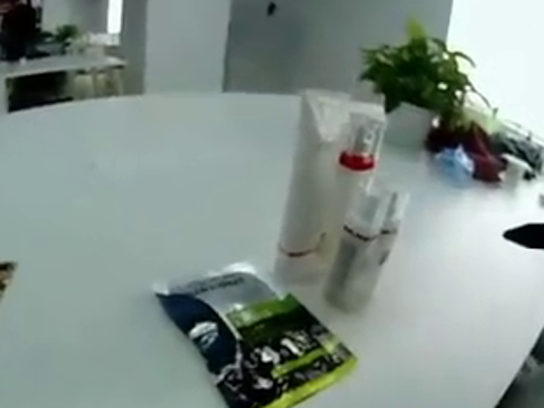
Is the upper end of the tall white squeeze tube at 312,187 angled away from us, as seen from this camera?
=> No.
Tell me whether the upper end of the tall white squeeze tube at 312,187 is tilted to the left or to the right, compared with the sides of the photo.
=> Right.
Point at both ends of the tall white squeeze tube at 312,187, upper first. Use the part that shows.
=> 325,91 and 294,283
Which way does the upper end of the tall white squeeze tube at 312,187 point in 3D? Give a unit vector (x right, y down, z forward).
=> (0.11, -0.90, -0.42)
